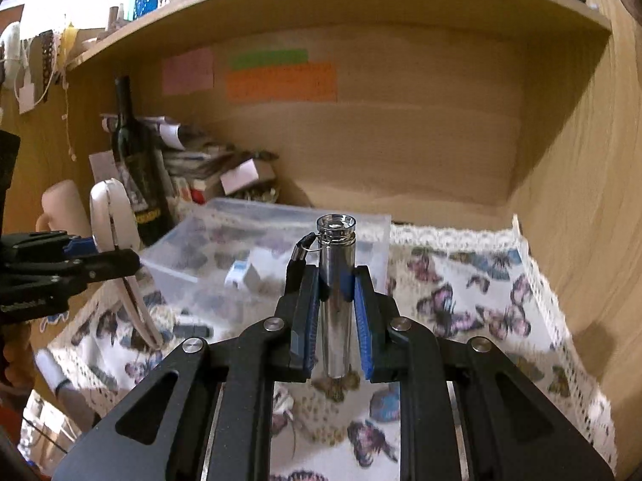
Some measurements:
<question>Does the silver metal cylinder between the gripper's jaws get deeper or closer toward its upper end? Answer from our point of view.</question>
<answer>closer</answer>
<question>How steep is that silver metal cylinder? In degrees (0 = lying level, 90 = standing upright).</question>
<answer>69 degrees</answer>
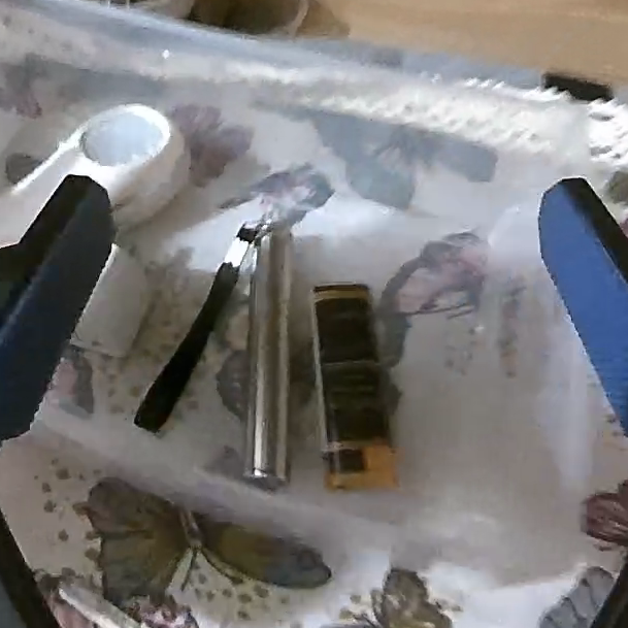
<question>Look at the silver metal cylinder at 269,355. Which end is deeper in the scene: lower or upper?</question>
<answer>upper</answer>
